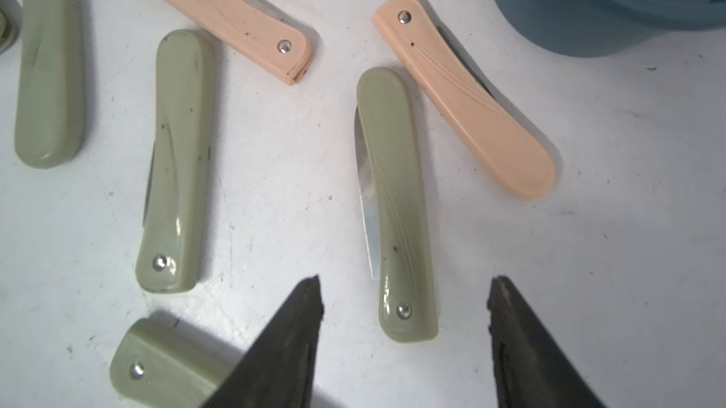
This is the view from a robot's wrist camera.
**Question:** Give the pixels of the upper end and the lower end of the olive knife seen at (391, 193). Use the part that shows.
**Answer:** (374, 67) and (412, 343)

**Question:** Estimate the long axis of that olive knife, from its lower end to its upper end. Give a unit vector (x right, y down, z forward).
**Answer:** x=-0.15, y=-0.99, z=-0.04

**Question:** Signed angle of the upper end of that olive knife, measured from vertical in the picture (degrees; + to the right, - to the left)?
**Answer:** -8

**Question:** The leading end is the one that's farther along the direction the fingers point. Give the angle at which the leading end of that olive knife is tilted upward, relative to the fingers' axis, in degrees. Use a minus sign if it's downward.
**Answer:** 51

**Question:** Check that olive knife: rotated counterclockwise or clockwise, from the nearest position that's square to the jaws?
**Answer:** CCW

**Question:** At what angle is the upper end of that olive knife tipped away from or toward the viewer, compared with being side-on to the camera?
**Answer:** 2° toward

